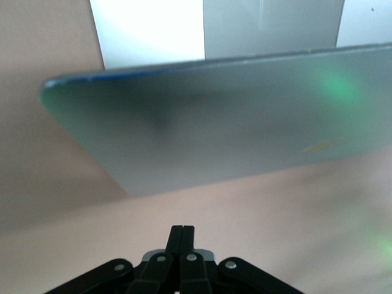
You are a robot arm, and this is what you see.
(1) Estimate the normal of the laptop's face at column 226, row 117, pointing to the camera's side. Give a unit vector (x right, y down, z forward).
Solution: x=0.23, y=0.56, z=-0.79
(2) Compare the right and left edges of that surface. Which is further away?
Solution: the right edge
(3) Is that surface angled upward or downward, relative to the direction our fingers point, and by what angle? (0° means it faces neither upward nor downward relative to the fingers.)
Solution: 31 degrees downward
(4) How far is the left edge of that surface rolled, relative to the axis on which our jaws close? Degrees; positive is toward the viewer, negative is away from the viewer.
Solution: 13
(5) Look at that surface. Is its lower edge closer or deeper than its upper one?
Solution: deeper
